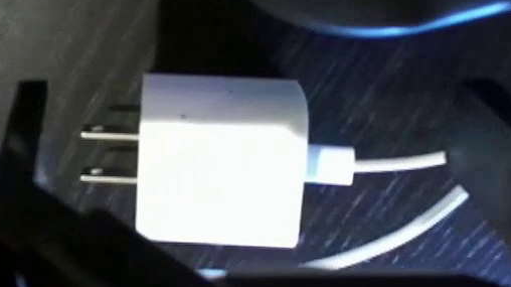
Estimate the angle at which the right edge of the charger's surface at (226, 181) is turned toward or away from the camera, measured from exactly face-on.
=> Away by 5 deg
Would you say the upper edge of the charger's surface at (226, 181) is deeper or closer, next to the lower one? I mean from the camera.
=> Closer
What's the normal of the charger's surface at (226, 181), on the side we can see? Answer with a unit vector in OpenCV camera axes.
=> [0.11, 0.40, -0.91]
